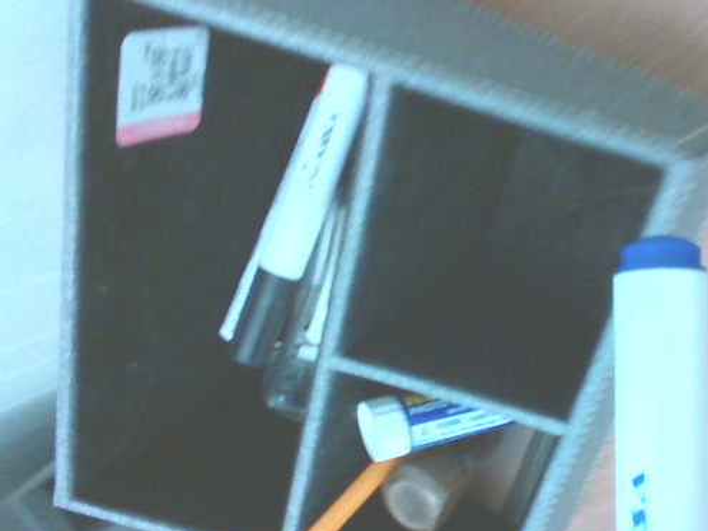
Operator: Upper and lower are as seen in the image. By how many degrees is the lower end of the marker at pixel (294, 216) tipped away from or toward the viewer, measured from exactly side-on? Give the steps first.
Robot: Ends: lower (237, 361); upper (352, 66)
Axis, upper to lower (right, down, forward): (-0.38, 0.91, 0.15)
Result: Away by 7°
